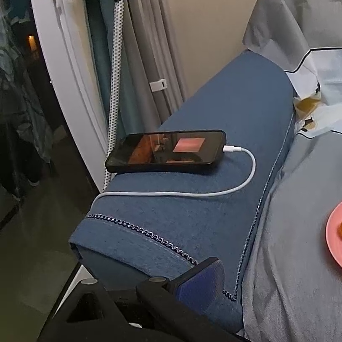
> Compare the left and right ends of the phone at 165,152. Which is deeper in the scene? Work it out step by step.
Ends: right 226,148; left 104,156
Axis, left to right (right, down, forward): (0.93, -0.04, -0.35)
Result: the left end
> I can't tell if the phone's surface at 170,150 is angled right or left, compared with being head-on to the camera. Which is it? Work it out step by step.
Normal (right, down, forward): (-0.26, -0.76, -0.60)
Result: left
